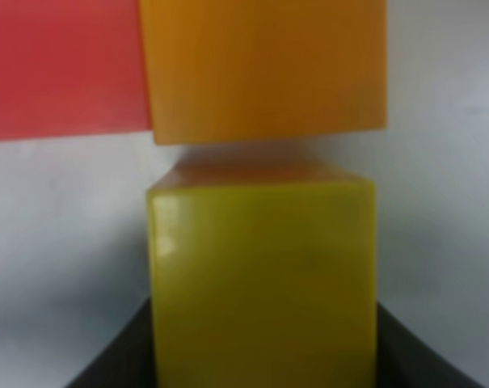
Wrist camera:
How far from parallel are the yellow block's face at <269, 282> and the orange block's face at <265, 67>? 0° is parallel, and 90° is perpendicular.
3 degrees

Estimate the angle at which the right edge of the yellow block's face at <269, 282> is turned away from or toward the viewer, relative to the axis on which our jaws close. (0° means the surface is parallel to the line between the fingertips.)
2 degrees toward the viewer

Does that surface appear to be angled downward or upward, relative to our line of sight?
downward

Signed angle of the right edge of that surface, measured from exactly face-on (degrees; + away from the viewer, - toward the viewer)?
4

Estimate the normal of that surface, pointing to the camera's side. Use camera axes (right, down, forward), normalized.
[0.02, 0.20, -0.98]

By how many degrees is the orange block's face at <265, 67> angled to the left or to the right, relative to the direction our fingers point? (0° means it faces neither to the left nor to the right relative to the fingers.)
1 degree to the left

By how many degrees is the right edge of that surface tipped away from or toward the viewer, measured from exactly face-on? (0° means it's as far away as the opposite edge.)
4 degrees away from the viewer

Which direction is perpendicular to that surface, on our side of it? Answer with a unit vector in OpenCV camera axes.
[0.04, 0.16, -0.99]

